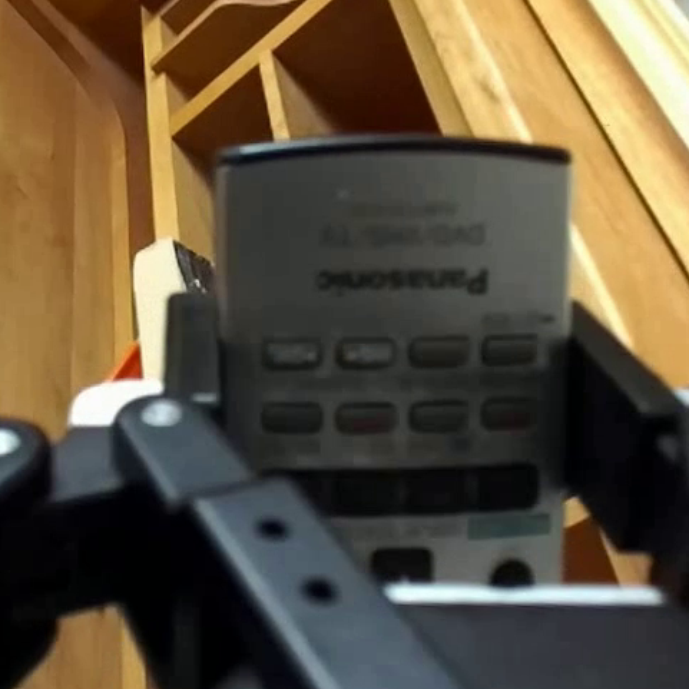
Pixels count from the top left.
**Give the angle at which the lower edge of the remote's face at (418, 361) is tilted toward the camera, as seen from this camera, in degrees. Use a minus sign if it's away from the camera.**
-11

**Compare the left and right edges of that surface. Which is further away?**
Right.

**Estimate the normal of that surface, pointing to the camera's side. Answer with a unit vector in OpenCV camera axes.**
(0.18, 0.16, -0.97)

